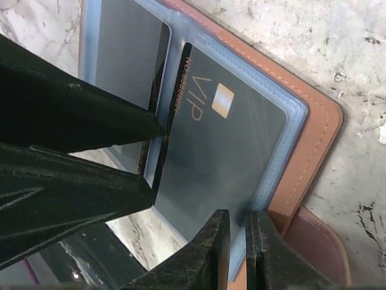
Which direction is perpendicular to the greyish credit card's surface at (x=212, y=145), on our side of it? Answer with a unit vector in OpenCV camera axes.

x=-0.75, y=0.19, z=-0.63

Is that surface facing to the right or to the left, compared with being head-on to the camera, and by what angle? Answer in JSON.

{"direction": "left", "degrees": 47}

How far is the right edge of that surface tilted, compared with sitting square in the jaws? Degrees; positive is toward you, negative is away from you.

40

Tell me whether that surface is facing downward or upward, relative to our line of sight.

down

